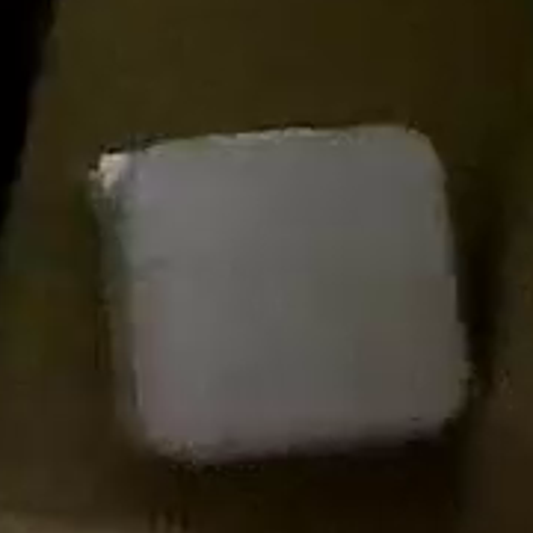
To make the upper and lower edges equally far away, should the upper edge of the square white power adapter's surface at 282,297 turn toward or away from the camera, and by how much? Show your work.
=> Normal (right, down, forward): x=0.14, y=-0.12, z=-0.98
Result: Turn it 6° toward the camera
